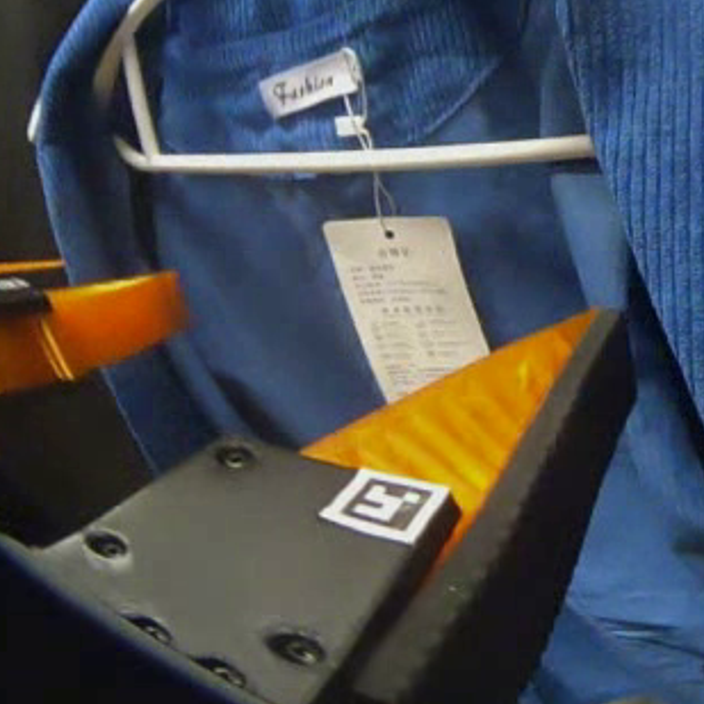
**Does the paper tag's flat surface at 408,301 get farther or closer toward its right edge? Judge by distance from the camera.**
Closer.

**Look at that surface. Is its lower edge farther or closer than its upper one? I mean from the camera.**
Farther.

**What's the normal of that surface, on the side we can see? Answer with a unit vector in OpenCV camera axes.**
x=-0.39, y=0.44, z=-0.81

